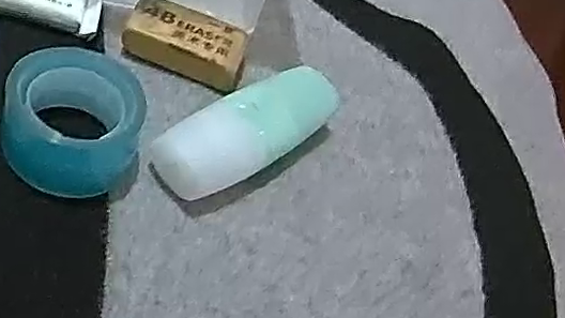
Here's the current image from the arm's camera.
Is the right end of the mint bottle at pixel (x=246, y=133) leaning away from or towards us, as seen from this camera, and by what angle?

42 degrees away

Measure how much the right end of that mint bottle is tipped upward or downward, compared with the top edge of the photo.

29 degrees up

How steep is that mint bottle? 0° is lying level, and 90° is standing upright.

2 degrees

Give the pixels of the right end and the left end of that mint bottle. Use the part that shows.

(x=334, y=83) and (x=156, y=181)

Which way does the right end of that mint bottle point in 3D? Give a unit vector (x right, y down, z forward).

[0.65, -0.35, 0.68]

